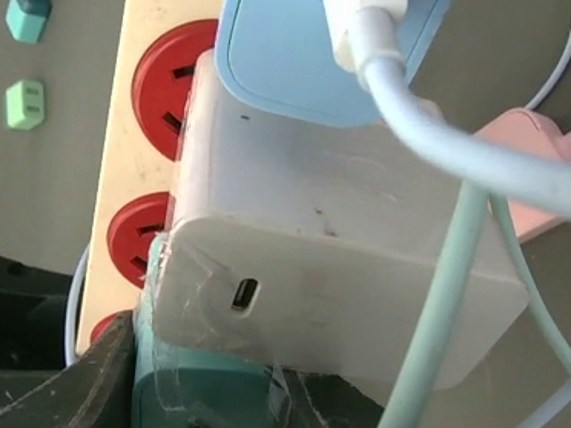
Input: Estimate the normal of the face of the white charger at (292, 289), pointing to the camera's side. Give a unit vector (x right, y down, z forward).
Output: (0.07, 0.54, -0.84)
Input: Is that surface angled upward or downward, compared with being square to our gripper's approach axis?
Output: Up
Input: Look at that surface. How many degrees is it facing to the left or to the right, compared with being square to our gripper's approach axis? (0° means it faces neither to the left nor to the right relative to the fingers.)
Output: 2 degrees left
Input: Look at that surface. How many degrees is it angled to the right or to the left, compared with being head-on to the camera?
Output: 5 degrees right
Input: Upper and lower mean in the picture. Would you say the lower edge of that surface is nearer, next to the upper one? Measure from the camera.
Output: No
